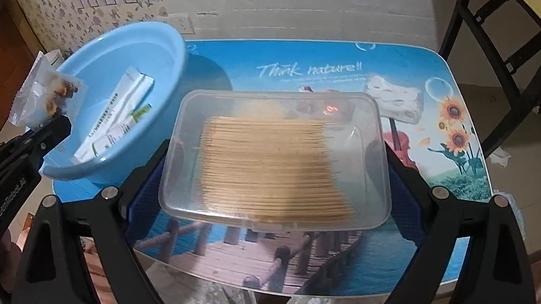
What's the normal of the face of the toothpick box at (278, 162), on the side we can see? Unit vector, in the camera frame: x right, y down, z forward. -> (-0.07, -0.35, -0.93)
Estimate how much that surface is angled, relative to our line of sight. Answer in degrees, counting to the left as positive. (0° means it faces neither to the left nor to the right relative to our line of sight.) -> 3
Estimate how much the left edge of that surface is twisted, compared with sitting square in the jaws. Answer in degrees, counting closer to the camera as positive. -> -4
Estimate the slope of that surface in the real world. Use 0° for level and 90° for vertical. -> 9 degrees.
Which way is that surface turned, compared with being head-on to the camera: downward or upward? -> Up.
